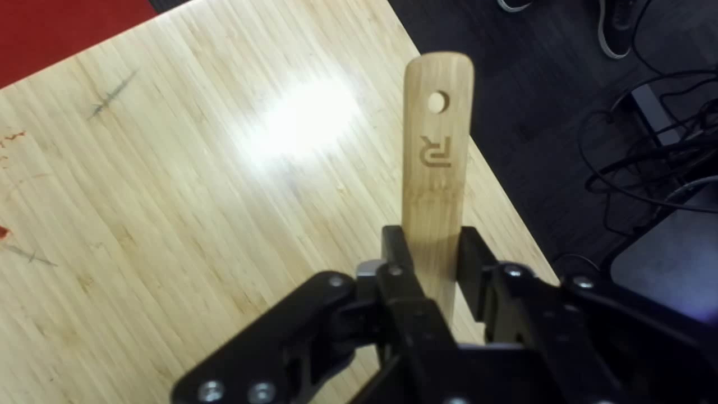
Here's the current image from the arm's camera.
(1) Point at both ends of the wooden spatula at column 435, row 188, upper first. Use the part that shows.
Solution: column 437, row 52 and column 432, row 319
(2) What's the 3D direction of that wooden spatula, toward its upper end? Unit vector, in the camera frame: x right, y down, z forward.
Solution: x=-0.03, y=-0.96, z=-0.28
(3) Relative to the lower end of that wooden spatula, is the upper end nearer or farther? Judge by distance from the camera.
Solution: nearer
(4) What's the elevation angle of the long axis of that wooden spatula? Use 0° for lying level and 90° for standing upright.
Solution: 22 degrees
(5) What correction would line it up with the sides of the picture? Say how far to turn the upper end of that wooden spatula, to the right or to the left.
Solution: turn it left by 1 degree
